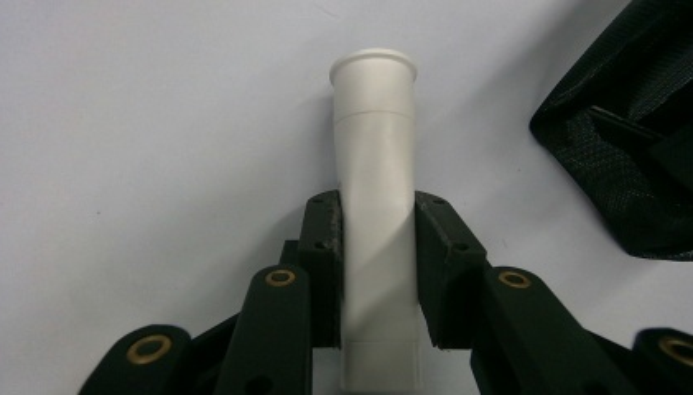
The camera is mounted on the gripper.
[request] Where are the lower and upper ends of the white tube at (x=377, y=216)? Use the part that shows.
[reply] (x=380, y=393) and (x=374, y=48)
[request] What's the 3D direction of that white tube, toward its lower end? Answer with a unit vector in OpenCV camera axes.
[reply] x=0.01, y=1.00, z=-0.09
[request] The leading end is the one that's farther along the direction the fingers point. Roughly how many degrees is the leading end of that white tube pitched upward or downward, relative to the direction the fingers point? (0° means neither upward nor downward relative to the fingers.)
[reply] upward by 66 degrees
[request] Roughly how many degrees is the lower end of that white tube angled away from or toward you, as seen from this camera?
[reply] toward me by 2 degrees
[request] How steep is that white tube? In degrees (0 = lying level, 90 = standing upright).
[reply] 8 degrees
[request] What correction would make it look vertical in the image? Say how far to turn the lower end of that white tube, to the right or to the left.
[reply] turn it to the left by 1 degree
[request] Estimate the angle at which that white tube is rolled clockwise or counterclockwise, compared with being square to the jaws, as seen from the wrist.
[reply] counterclockwise by 1 degree
